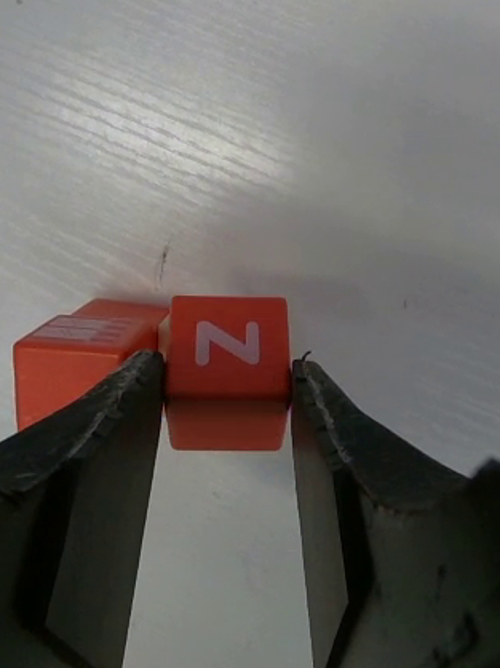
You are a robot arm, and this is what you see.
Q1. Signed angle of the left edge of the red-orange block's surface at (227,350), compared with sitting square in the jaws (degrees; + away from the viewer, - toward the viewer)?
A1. -3

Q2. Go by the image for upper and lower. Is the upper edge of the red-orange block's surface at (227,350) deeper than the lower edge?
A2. yes

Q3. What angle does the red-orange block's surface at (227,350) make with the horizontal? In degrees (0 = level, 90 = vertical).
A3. 52 degrees

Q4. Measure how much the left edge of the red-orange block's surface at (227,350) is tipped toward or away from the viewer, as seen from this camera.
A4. 1 degree toward

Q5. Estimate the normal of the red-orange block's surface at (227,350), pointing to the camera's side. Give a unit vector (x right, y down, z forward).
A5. [0.05, -0.58, -0.81]

